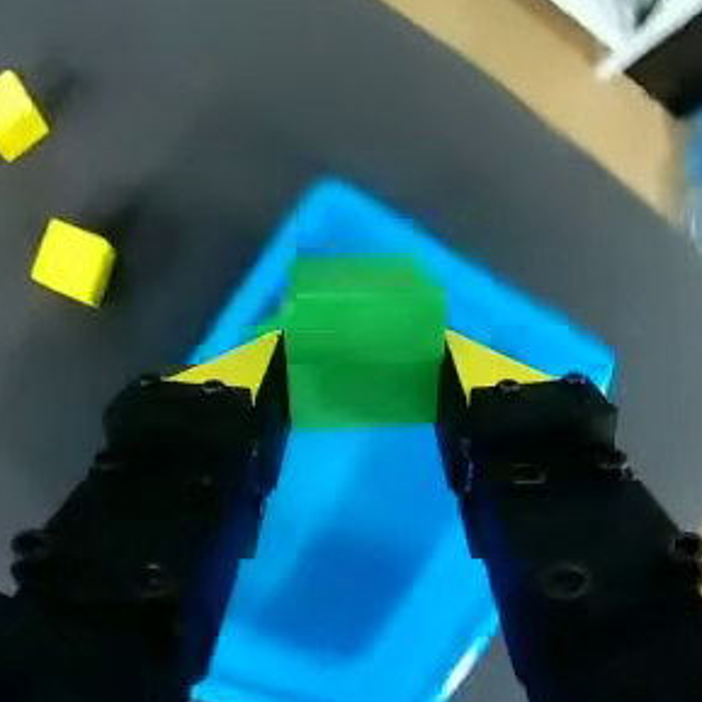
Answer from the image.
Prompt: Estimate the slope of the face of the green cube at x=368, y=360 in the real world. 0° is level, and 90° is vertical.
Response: 37 deg.

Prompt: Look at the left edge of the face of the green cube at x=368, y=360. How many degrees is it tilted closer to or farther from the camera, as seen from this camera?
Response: 0 deg.

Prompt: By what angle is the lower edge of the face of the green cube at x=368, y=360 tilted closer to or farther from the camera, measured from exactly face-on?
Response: Farther by 33 deg.

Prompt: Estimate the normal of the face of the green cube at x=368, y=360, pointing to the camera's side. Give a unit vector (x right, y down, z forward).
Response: x=-0.03, y=0.52, z=-0.85

